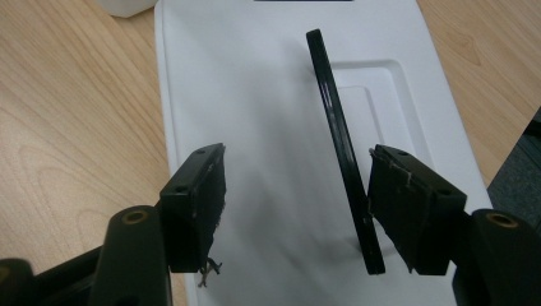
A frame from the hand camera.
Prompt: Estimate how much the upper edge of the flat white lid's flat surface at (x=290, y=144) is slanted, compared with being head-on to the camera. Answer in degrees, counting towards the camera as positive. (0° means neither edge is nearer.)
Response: -16

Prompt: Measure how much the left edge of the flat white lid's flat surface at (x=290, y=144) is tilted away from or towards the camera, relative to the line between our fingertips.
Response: 12° towards.

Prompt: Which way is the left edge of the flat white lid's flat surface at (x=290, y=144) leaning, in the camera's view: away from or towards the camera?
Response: Towards.

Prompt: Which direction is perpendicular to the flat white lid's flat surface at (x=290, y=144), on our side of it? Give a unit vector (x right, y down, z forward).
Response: x=0.21, y=-0.24, z=-0.95

